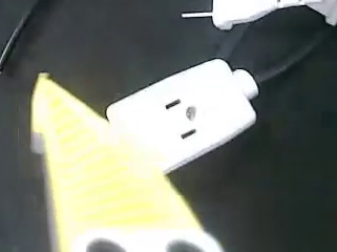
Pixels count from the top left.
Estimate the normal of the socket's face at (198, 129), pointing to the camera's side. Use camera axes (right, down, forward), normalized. [0.17, -0.11, -0.98]
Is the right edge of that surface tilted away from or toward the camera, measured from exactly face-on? Away from the camera.
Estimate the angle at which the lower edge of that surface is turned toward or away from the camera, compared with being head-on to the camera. 6 degrees toward the camera.
